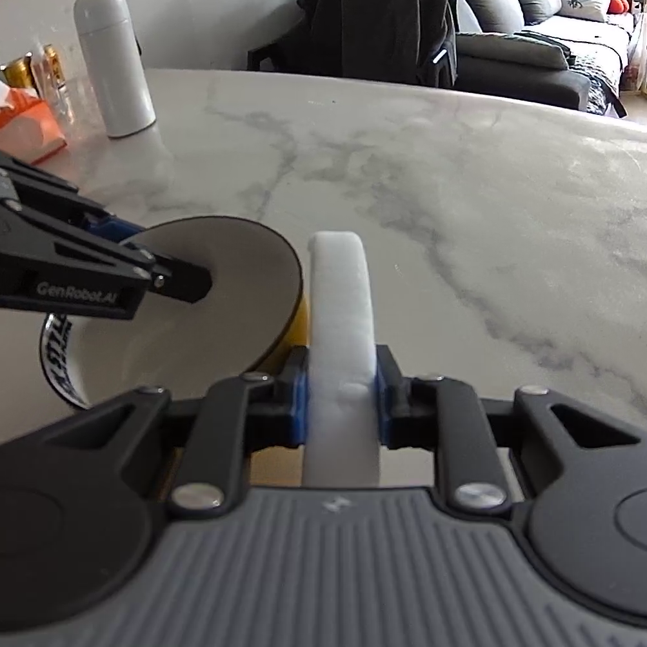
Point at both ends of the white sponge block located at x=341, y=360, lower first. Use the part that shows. x=341, y=488 and x=341, y=231
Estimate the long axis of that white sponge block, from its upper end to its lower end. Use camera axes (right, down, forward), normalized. (-0.02, 0.81, -0.58)
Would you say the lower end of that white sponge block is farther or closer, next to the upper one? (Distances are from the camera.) closer
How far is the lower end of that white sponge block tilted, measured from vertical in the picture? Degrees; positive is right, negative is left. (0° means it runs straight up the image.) 0
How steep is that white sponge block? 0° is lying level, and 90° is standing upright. 7°
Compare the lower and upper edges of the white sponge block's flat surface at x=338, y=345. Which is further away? the upper edge
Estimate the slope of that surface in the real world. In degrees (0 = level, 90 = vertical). 12°
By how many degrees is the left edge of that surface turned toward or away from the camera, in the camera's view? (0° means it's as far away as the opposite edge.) toward the camera by 4°
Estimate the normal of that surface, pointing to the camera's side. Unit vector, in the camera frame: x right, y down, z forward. (0.04, -0.59, -0.81)
